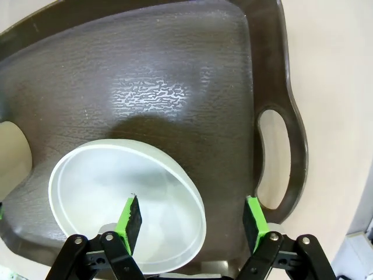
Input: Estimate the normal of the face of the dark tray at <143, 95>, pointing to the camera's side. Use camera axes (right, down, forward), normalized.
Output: x=-0.05, y=0.35, z=-0.94
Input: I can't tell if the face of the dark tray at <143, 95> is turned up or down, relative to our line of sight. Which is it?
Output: down
